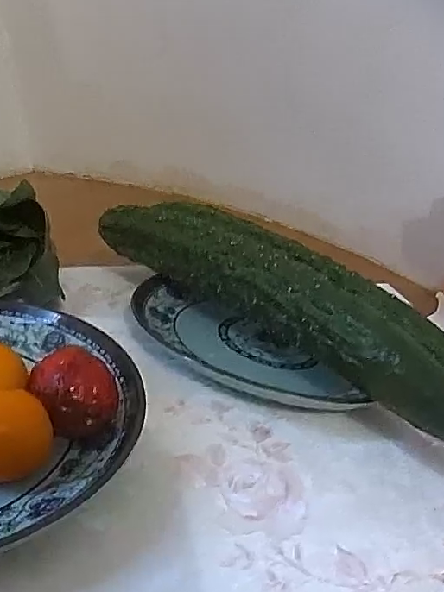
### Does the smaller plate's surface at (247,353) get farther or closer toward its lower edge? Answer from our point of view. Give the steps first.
Normal (right, down, forward): [0.12, -0.92, -0.37]
Result: Closer

